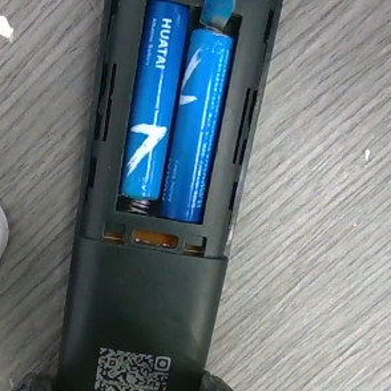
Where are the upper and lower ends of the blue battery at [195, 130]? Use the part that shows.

[214, 30] and [179, 220]

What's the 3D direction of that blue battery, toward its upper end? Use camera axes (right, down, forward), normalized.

(0.18, -0.98, 0.01)

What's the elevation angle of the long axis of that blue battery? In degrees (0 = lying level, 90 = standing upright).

4 deg

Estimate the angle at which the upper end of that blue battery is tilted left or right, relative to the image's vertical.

Right by 10 deg

